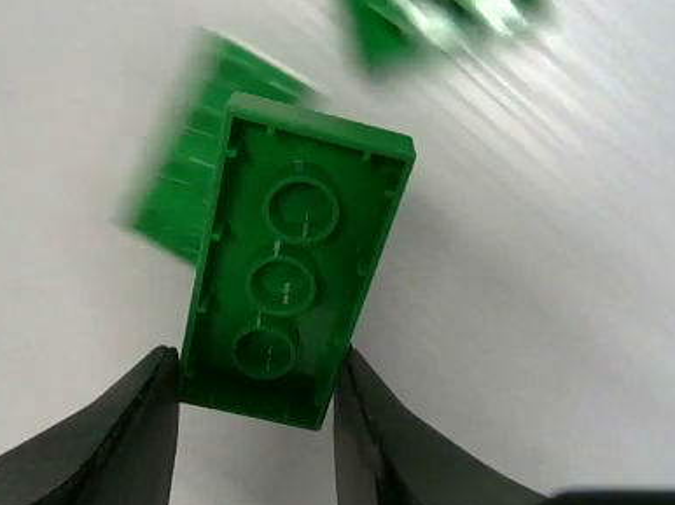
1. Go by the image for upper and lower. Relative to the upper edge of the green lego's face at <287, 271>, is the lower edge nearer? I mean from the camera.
no
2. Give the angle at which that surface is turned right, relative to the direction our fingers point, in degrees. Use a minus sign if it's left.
-3
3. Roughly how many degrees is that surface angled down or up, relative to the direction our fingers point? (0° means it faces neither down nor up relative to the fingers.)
up by 19°
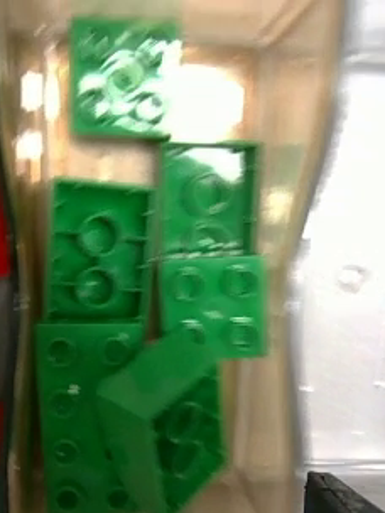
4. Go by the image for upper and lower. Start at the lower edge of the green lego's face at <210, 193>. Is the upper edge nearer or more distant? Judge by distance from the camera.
more distant
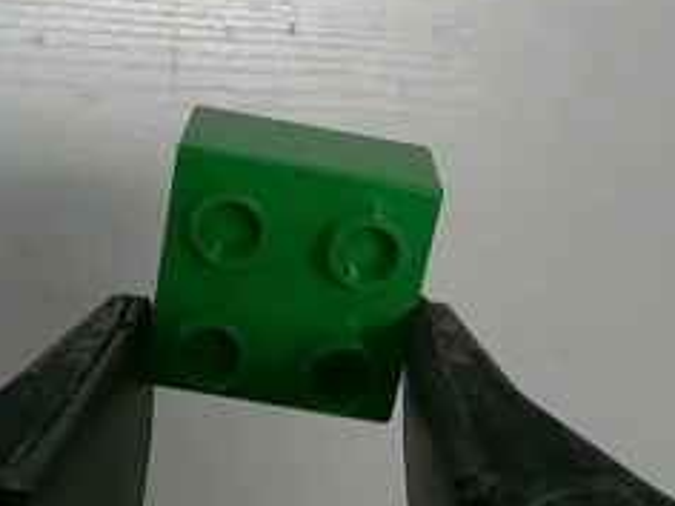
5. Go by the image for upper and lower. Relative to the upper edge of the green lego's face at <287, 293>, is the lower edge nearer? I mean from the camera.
no
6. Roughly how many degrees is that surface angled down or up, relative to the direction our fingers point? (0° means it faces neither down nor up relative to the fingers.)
up by 35°
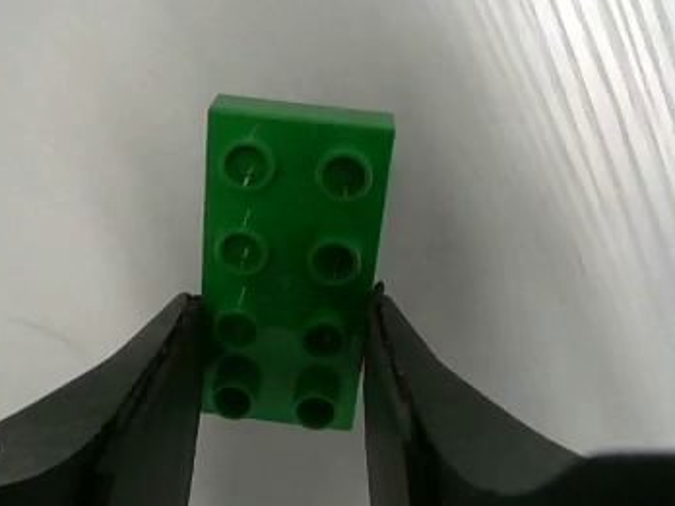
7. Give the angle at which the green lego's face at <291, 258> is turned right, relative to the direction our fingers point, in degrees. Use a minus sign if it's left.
-3
